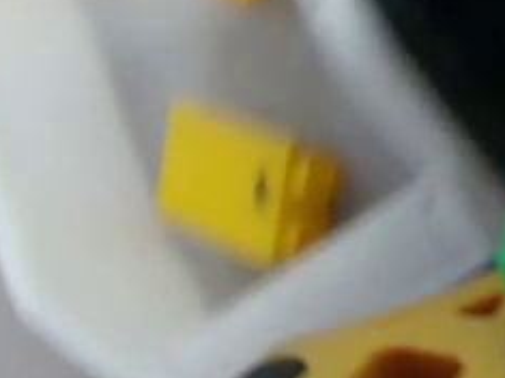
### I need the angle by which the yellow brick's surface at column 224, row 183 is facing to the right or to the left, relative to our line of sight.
34° to the left

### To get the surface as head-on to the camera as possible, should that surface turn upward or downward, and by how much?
Turn it 2° downward

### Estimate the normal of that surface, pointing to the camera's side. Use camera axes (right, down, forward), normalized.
[-0.53, -0.02, -0.85]

